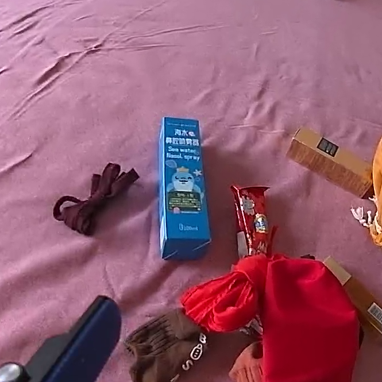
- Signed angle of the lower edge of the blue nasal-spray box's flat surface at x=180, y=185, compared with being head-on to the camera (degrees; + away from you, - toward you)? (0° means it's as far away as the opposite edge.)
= -38
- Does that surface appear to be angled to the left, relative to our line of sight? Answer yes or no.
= No
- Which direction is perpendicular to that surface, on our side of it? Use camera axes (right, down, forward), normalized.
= [0.15, -0.60, -0.79]
